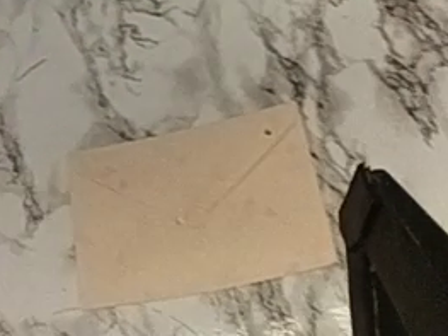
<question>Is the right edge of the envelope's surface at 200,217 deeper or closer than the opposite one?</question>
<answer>closer</answer>
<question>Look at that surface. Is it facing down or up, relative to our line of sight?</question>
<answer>up</answer>
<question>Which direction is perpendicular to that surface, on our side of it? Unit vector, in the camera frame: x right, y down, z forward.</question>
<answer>x=-0.14, y=-0.26, z=-0.95</answer>
